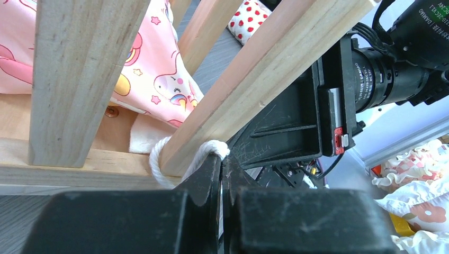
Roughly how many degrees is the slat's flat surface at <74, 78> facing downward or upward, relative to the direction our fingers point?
downward by 5°
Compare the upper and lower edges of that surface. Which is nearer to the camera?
the upper edge
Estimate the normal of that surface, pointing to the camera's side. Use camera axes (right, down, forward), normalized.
x=0.17, y=0.80, z=-0.57
